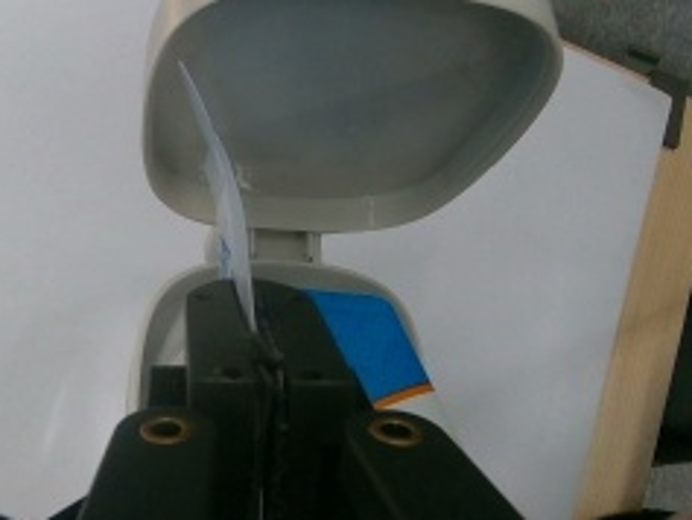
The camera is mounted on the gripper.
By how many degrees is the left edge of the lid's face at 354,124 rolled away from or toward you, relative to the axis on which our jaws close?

0°.

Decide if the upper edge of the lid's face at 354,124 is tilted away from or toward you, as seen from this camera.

Toward.

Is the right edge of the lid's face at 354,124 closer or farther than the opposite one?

Farther.

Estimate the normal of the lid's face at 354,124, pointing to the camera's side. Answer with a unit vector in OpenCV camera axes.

[0.08, 0.91, -0.42]

